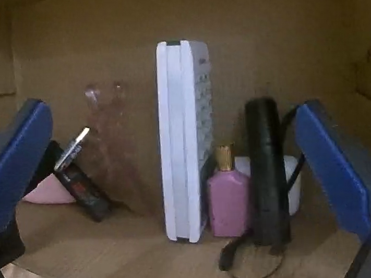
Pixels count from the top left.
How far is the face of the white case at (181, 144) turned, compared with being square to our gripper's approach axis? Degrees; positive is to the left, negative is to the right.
19
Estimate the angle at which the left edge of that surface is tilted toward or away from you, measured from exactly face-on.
17 degrees away
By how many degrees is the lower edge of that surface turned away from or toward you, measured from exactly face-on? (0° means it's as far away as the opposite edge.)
17 degrees away
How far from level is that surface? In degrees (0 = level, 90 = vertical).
22 degrees
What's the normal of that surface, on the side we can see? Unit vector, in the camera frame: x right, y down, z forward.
(-0.27, 0.26, -0.93)
